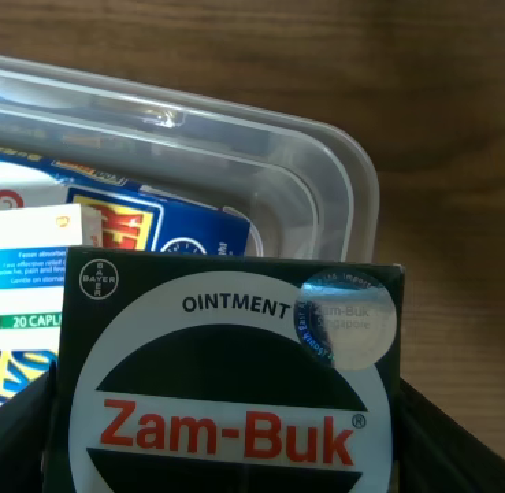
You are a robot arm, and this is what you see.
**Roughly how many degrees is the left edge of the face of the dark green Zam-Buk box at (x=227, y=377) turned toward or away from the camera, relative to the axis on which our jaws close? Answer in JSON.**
{"direction": "away", "degrees": 2}

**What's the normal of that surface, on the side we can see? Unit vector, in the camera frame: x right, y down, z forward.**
[0.04, -0.14, -0.99]

